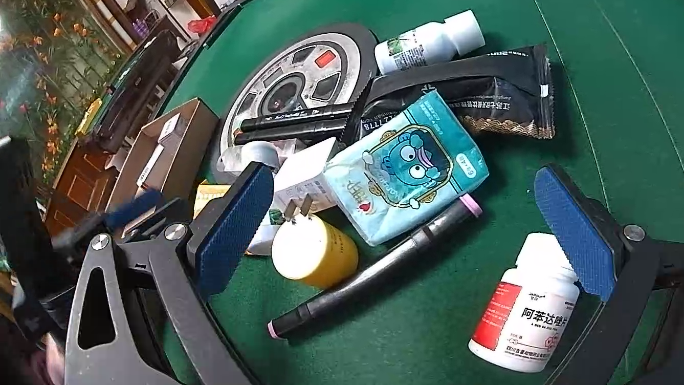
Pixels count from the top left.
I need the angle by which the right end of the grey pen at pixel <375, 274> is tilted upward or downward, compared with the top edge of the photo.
33 deg up
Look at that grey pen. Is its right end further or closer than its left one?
closer
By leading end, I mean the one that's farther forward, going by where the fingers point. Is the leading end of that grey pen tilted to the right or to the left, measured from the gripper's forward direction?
right
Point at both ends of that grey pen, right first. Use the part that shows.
<474, 199> and <268, 333>
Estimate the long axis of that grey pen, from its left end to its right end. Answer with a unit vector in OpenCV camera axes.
(0.76, -0.59, -0.26)
